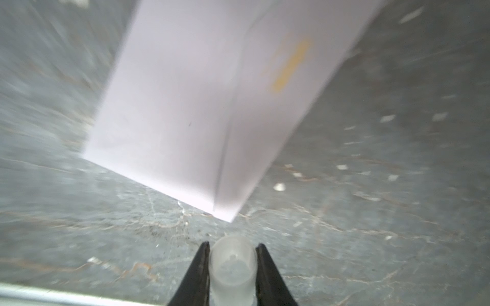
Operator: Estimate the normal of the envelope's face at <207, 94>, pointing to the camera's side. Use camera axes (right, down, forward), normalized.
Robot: [0.22, 0.38, -0.90]
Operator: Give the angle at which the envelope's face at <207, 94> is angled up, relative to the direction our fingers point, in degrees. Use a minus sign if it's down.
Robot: 4
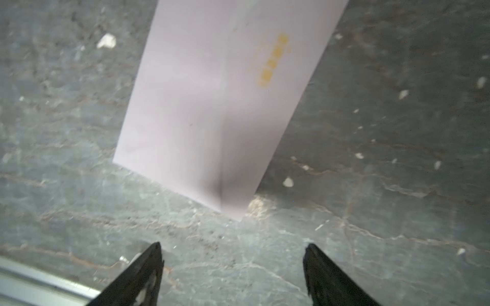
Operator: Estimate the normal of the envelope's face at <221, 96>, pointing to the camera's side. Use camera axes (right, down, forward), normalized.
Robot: [0.03, 0.22, -0.98]
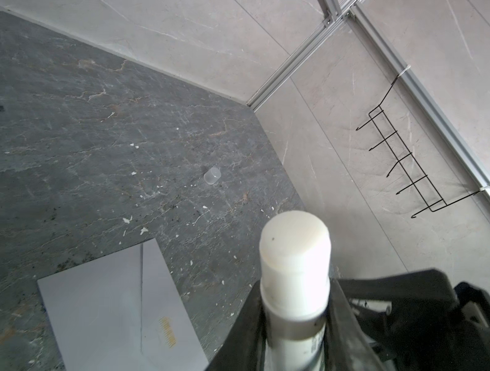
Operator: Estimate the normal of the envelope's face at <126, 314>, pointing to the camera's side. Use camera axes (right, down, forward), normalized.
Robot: [0.62, -0.51, -0.59]
